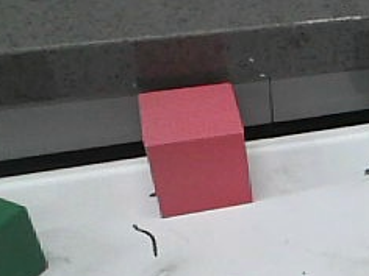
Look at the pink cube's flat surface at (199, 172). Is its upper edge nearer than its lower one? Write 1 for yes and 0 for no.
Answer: 1
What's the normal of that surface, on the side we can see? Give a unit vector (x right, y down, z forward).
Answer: [0.09, 0.59, -0.80]
